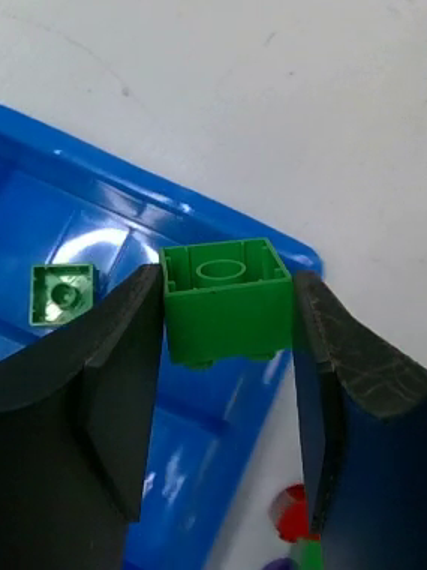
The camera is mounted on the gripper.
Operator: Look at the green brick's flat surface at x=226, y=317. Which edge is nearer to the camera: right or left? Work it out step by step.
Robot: Normal (right, down, forward): [0.13, 0.41, -0.90]
Result: the left edge
